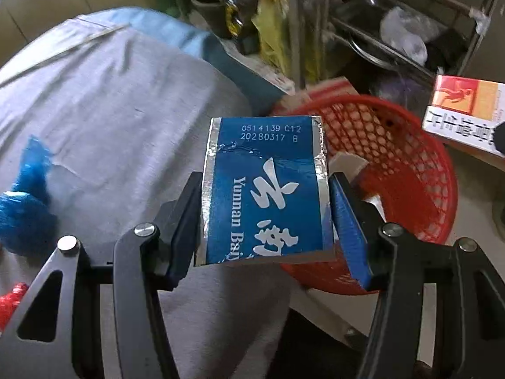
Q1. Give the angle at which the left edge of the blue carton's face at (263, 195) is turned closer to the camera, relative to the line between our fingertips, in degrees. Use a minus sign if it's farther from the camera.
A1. 1

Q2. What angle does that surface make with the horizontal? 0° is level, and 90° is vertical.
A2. 11°

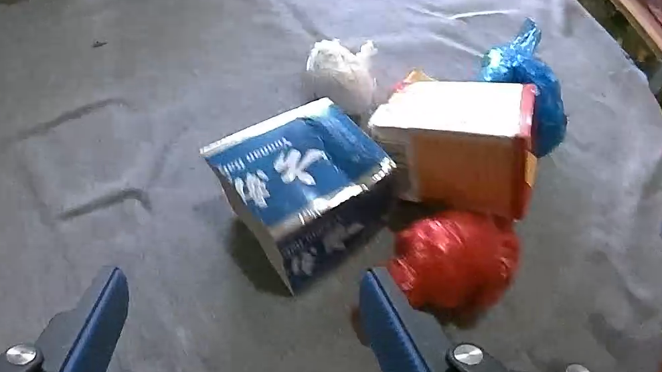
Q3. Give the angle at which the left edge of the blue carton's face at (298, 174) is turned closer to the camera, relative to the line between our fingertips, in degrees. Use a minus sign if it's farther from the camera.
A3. -6

